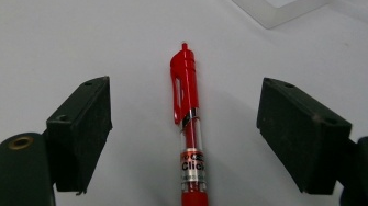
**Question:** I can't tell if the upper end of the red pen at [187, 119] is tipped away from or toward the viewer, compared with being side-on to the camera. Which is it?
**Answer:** Away.

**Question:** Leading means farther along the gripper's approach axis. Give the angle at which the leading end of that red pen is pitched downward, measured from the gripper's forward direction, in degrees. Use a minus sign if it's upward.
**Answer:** -36

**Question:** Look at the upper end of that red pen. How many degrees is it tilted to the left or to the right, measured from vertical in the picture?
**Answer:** Left by 6°.

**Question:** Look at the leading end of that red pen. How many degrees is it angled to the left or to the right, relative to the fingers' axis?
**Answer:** Left by 2°.

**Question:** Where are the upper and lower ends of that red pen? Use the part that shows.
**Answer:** [179, 43] and [196, 205]

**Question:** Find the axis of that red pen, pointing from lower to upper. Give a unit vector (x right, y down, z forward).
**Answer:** x=-0.08, y=-0.87, z=0.48

